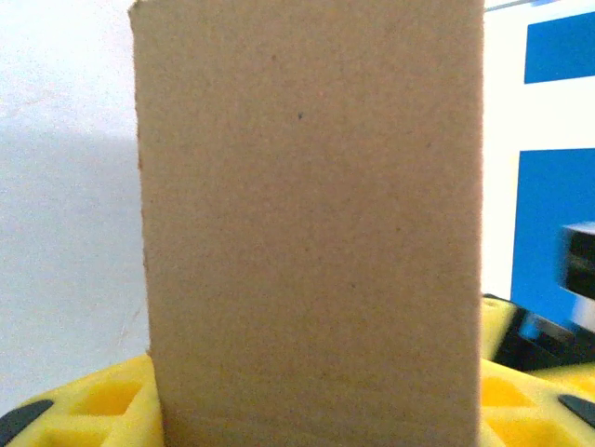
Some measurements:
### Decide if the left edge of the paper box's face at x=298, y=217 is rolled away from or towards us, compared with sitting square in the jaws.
away

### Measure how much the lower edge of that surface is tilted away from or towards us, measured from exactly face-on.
8° away

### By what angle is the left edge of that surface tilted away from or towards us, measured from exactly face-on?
14° away

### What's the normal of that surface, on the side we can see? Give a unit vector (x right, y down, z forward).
[-0.25, 0.15, -0.96]

